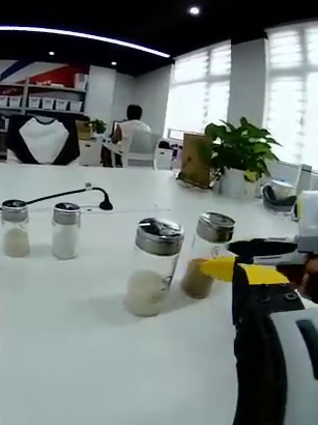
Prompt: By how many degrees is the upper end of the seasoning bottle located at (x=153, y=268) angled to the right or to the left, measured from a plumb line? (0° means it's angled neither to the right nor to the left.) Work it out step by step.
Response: Ends: upper (x=162, y=219); lower (x=141, y=316)
Axis, lower to upper (right, down, forward): (0.15, -0.94, -0.30)
Up: (0.18, -0.92, -0.34)
Result: Left by 2°.

